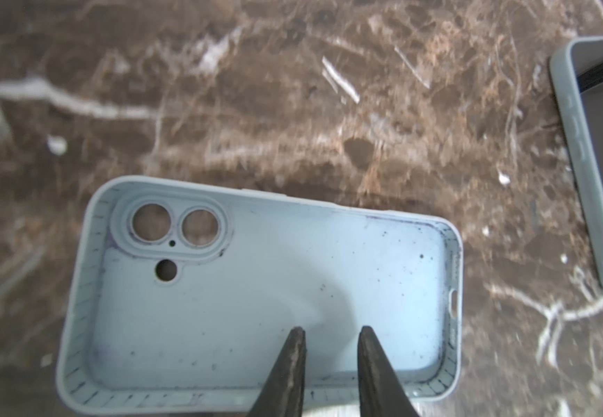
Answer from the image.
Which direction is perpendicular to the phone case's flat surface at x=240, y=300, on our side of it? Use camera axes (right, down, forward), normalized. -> (0.09, -0.09, -0.99)
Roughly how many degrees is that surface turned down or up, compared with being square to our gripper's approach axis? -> 32 deg up
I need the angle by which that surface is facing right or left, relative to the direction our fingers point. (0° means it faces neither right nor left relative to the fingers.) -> 13 deg right
